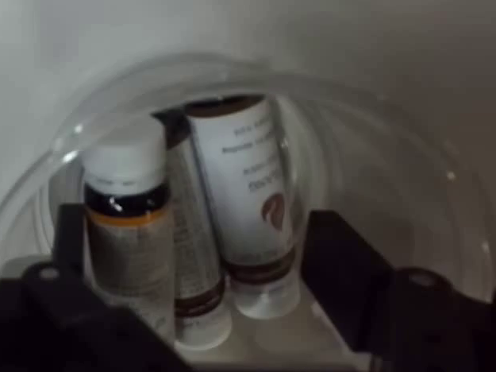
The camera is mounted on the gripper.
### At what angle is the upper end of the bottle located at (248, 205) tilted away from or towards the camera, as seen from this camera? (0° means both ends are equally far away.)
Towards by 29°.

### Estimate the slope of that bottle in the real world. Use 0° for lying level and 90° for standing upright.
0°.

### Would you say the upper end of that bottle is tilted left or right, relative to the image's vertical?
Left.

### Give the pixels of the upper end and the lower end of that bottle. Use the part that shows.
(227, 96) and (270, 318)

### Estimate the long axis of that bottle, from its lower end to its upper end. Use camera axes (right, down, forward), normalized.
(-0.16, -0.88, -0.45)

